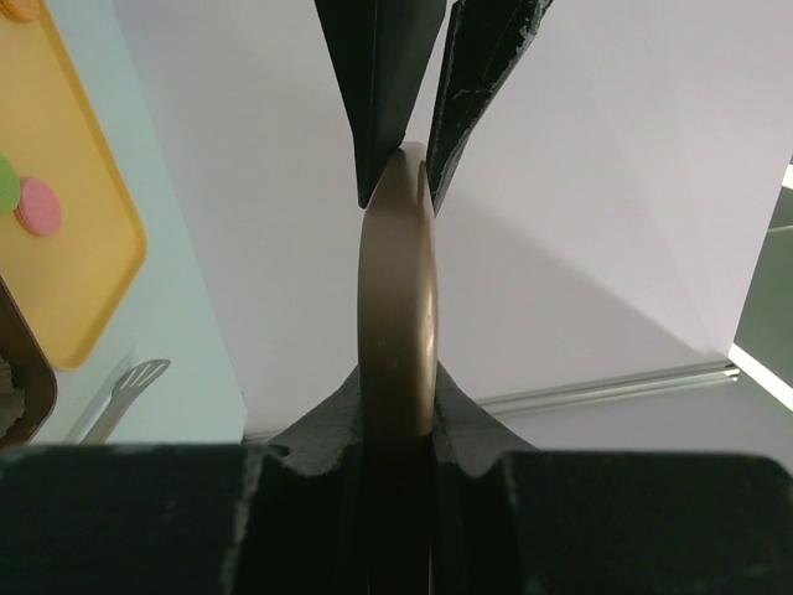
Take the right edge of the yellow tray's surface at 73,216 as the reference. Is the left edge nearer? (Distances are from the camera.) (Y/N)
Y
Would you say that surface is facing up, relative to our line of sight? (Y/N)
Y
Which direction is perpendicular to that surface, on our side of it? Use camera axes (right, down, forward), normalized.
[0.99, -0.14, 0.02]
